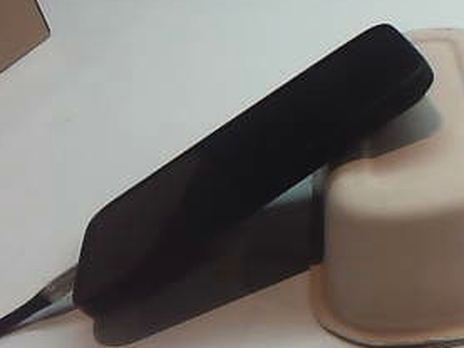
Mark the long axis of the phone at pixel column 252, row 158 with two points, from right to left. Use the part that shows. column 411, row 41 and column 67, row 293
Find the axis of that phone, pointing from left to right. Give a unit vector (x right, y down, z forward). x=0.78, y=-0.60, z=-0.16
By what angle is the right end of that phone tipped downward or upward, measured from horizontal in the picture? Up by 36°
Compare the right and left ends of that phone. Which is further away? Left
